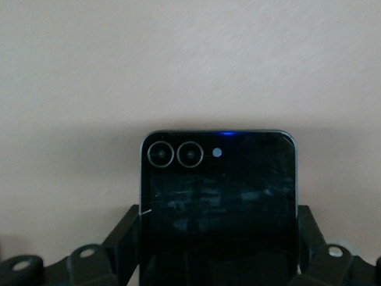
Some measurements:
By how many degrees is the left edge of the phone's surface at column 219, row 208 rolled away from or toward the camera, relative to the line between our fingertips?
toward the camera by 4 deg
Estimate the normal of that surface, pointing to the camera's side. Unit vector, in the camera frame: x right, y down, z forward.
x=-0.10, y=0.06, z=-0.99
